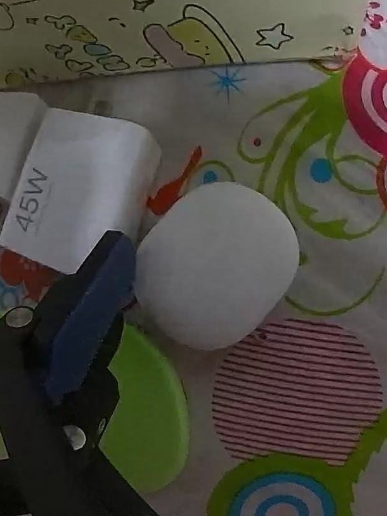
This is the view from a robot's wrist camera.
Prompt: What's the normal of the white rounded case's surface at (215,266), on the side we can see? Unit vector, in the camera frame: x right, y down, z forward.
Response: [-0.16, -0.13, -0.98]

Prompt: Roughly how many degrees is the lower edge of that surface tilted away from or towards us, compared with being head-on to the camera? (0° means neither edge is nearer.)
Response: towards us by 6 deg

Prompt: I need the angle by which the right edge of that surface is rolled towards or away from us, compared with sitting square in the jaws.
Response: away from us by 2 deg

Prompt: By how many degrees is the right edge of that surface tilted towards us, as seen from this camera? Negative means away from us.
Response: 6

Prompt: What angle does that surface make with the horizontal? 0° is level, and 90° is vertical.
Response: 3 deg

